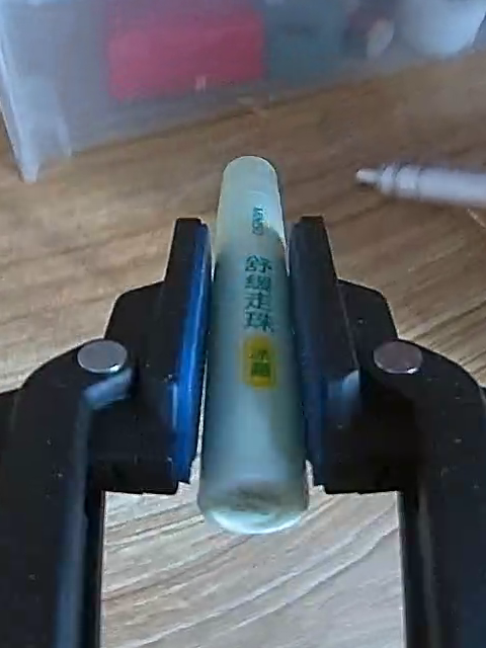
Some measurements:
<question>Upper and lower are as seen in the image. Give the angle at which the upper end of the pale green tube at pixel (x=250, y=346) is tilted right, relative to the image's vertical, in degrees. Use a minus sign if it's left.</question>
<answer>-1</answer>
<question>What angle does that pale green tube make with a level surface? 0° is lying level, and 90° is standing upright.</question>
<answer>21 deg</answer>
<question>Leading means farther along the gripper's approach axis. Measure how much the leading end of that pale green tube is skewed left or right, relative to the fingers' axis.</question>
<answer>0 deg</answer>
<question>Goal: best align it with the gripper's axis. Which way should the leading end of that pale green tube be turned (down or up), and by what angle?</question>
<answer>Turn it 9 deg down</answer>
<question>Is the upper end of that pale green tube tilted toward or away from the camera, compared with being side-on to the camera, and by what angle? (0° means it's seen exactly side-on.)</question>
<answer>46 deg away</answer>
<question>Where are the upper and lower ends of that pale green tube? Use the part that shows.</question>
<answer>(x=248, y=157) and (x=252, y=533)</answer>
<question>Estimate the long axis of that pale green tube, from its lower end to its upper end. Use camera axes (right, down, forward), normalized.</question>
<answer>(0.00, -0.72, 0.69)</answer>
